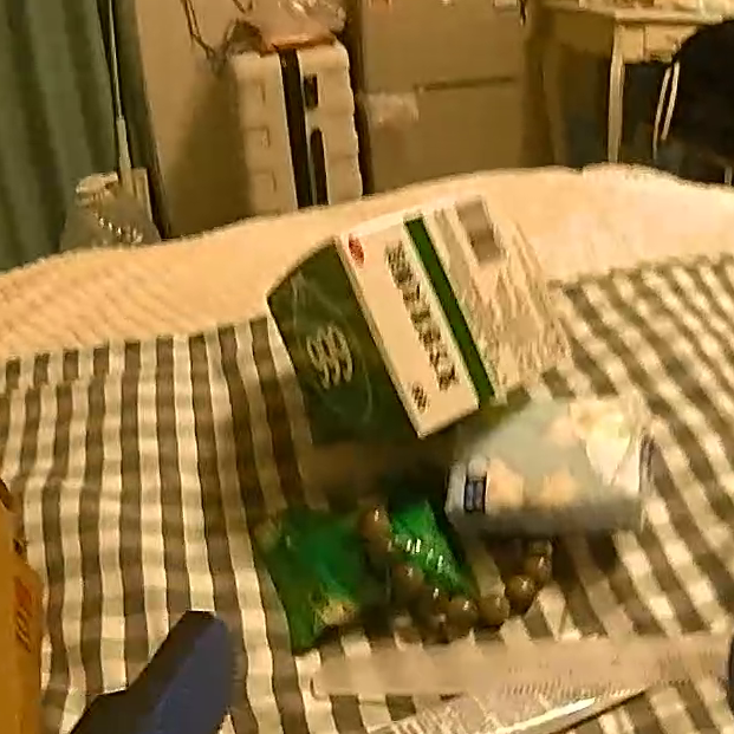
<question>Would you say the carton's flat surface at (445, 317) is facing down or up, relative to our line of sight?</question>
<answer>Up.</answer>
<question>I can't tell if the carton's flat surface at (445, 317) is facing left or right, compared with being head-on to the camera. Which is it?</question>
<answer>Right.</answer>
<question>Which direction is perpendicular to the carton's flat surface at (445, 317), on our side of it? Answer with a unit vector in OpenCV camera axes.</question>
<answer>[0.38, -0.13, -0.91]</answer>
